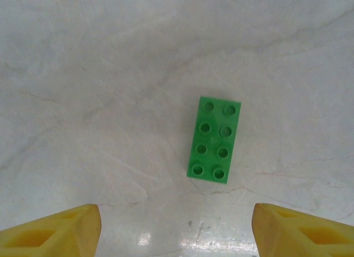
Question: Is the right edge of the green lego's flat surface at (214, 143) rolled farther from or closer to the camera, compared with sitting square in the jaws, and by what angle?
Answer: 2° closer to the camera

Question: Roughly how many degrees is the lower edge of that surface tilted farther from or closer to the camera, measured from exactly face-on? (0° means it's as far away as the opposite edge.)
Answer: 5° farther from the camera

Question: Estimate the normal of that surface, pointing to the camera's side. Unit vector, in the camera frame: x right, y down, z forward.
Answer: x=-0.02, y=0.03, z=-1.00

